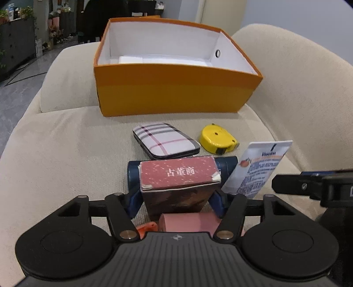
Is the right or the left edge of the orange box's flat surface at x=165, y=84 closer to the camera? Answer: Left
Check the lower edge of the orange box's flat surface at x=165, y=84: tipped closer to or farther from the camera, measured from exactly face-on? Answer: Farther
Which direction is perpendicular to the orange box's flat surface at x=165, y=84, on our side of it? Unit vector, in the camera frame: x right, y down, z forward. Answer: [0.20, 0.87, -0.44]
